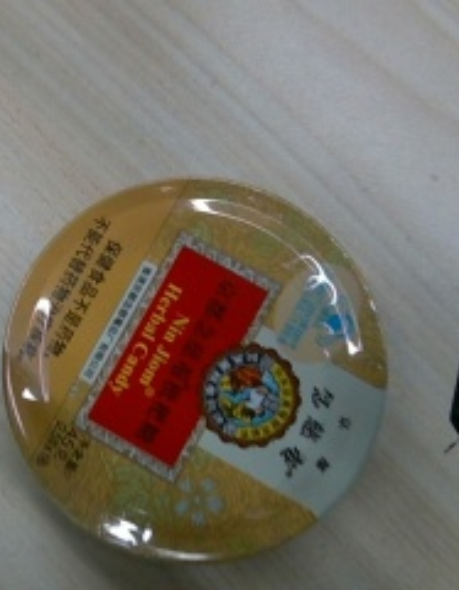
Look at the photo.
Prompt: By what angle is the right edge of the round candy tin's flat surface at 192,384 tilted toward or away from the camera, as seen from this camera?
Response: away by 3 deg

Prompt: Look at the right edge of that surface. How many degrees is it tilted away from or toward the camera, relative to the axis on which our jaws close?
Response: toward by 2 deg

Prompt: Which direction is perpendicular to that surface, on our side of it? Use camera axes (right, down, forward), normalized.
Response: x=0.11, y=-0.11, z=-0.99

